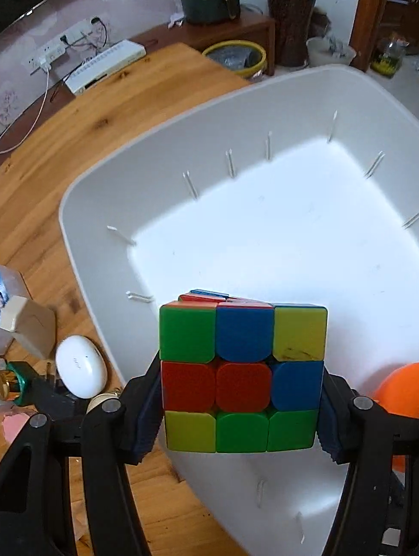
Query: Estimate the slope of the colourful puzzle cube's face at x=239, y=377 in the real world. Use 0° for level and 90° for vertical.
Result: 12 degrees
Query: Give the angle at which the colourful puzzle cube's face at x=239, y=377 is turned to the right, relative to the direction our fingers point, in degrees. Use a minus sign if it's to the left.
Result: 0
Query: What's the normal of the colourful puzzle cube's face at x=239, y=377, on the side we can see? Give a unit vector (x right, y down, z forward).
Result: [-0.08, -0.03, -1.00]
